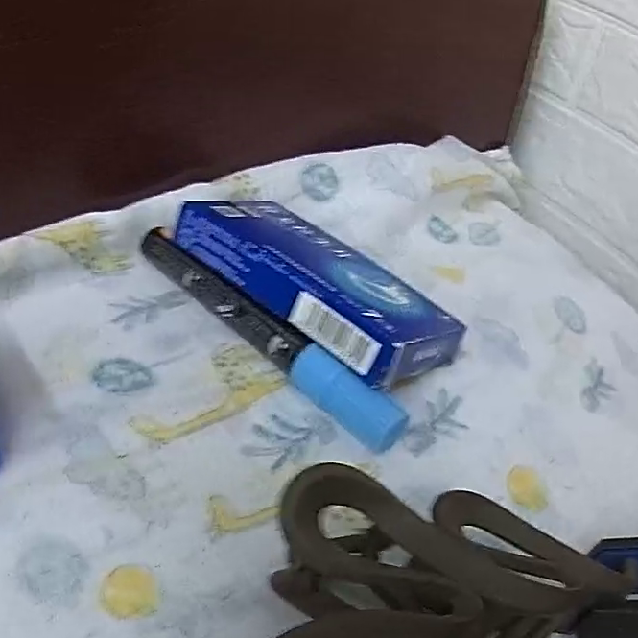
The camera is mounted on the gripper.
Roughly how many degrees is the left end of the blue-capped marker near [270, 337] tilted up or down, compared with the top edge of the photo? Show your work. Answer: Ends: left [141, 239]; right [395, 441]
Result: 39° up.
